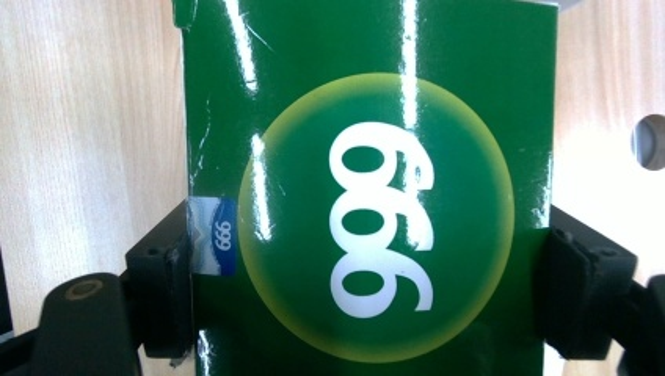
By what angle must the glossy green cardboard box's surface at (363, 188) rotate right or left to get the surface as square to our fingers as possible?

turn it 2 deg left

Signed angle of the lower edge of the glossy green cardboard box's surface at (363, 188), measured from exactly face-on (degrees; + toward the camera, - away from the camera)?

-6

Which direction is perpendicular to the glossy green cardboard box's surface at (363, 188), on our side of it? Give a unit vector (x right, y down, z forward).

(0.05, 0.10, -0.99)

